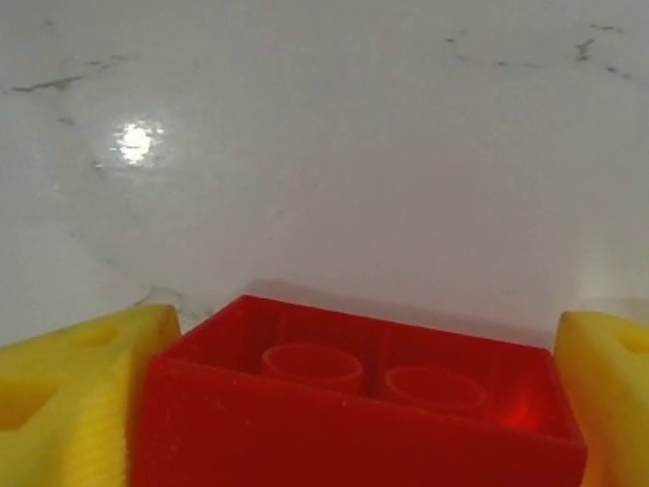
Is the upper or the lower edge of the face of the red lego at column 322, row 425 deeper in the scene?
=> Lower.
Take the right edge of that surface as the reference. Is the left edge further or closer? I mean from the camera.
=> Further.
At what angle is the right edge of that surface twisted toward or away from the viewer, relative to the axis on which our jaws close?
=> 8° toward.
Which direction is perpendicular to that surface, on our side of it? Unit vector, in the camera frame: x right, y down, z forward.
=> x=-0.21, y=0.12, z=-0.97
